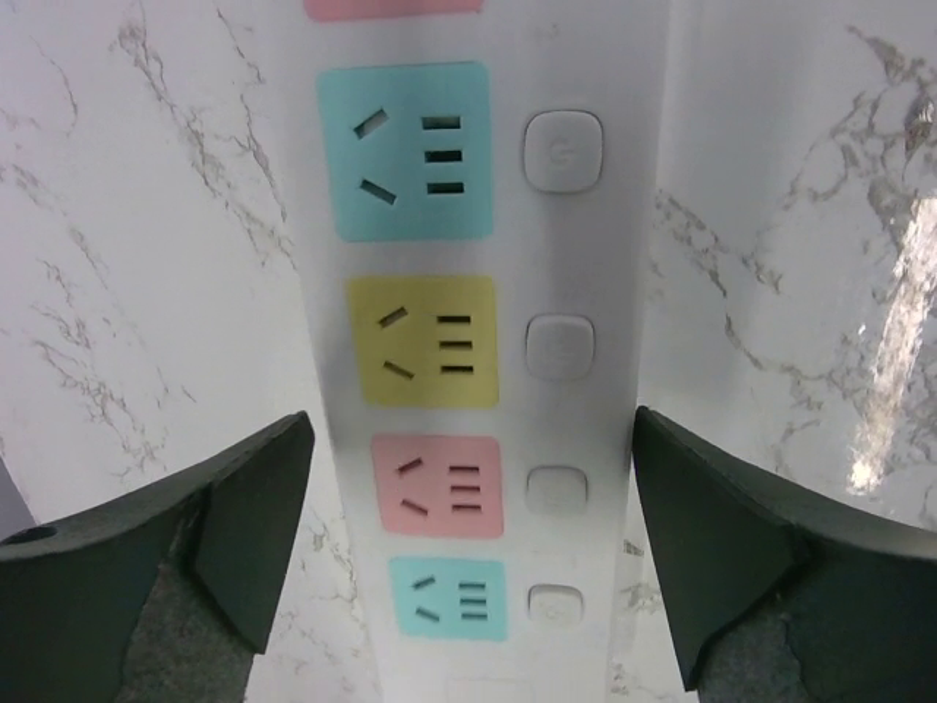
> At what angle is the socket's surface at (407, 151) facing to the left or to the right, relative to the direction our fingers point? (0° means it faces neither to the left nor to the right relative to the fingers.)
9 degrees to the left
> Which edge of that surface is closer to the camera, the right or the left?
The right edge
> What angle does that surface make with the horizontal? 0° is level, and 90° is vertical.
13 degrees
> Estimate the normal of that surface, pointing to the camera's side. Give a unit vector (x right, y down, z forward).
[-0.15, 0.44, -0.89]
